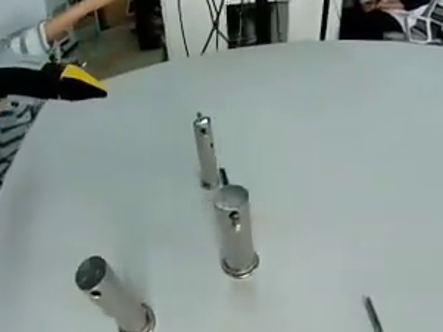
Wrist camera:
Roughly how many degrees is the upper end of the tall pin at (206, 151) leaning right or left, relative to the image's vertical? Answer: 9 degrees left
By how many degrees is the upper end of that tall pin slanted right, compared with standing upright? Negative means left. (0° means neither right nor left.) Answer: 1
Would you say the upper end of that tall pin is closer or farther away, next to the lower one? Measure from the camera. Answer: closer
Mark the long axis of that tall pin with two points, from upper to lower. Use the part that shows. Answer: (200, 113) and (212, 189)
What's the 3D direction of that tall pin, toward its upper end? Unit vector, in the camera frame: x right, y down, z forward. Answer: [-0.11, -0.77, -0.62]
